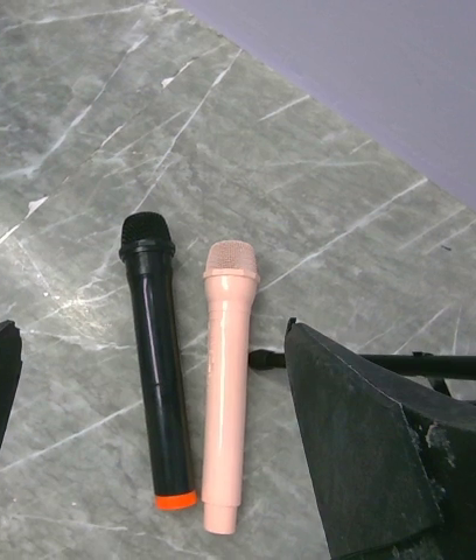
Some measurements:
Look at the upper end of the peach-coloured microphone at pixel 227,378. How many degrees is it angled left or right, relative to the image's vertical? 3 degrees right
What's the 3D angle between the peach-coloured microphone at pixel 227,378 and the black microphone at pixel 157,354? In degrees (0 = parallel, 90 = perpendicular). 12 degrees
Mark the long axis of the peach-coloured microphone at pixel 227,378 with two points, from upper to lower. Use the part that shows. 233,240 and 219,533
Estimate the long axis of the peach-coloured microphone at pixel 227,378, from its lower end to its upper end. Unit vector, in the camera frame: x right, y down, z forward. [0.04, -0.98, 0.22]
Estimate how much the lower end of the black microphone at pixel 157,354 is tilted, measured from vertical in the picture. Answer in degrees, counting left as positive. -7
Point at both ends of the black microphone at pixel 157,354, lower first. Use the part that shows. 176,508 and 140,212
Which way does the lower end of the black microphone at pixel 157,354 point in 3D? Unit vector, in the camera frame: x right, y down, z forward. [0.16, 0.97, -0.19]
